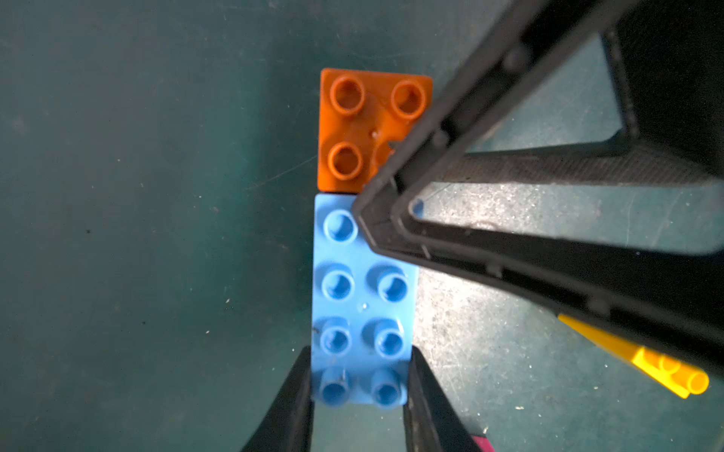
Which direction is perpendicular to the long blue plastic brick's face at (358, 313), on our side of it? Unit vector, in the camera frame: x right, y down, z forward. (0.05, 0.08, -1.00)
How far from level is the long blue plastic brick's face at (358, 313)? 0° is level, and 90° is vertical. 3°.
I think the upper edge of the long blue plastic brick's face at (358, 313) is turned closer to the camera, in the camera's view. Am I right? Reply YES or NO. YES
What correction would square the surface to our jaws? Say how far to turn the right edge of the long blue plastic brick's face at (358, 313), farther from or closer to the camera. Turn it closer to the camera by 2°.
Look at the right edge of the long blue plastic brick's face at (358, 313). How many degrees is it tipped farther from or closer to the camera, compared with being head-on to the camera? Farther by 2°.
